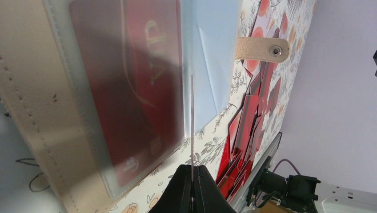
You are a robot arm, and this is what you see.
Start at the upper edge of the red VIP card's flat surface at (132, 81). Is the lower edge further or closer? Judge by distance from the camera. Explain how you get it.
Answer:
Normal (right, down, forward): x=0.79, y=0.28, z=-0.55
Result: further
